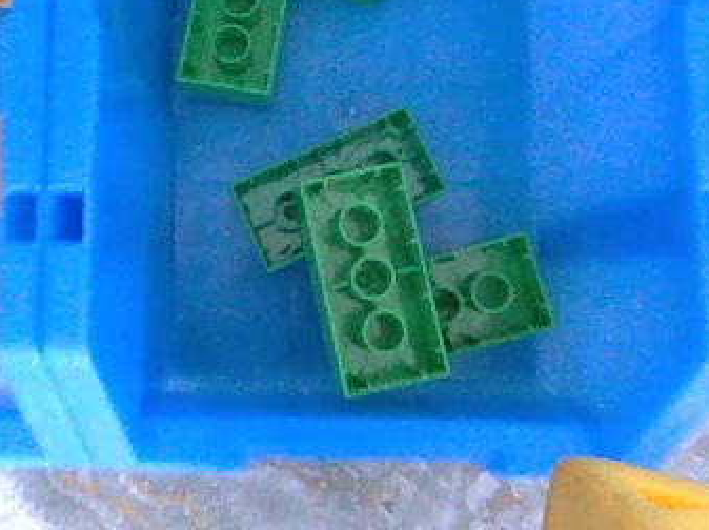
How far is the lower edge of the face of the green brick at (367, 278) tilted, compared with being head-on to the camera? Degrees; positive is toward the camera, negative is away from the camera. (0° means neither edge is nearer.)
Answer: 2
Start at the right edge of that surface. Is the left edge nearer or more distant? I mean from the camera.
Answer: nearer
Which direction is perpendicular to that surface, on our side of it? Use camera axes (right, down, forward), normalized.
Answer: (0.17, -0.05, -0.98)
